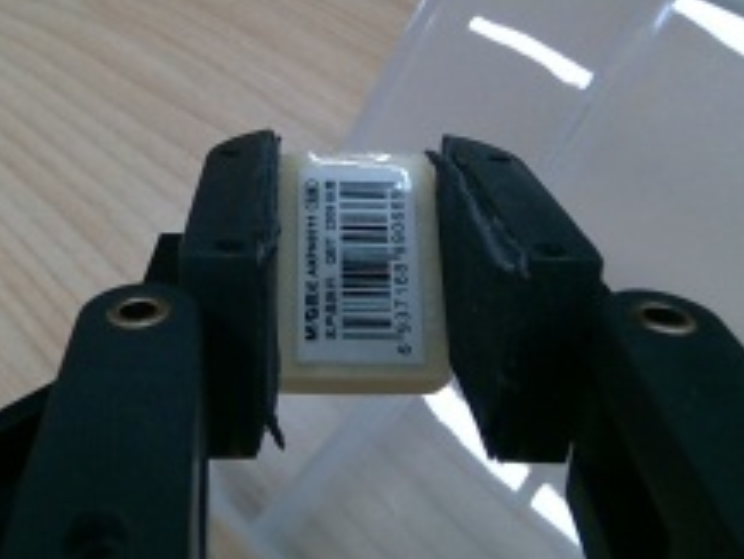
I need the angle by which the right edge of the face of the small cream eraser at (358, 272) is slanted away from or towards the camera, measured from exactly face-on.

Away by 7 degrees

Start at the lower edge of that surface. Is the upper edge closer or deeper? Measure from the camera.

Deeper

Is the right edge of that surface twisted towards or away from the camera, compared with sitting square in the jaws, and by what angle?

Away by 2 degrees

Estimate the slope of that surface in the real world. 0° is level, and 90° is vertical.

13 degrees

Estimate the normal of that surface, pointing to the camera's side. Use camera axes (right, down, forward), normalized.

[0.14, -0.32, -0.94]

